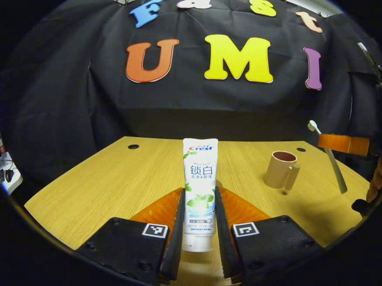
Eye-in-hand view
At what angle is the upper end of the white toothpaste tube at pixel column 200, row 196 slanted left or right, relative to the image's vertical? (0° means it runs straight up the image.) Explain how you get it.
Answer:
Ends: upper column 200, row 138; lower column 201, row 251
Result: 0 deg.
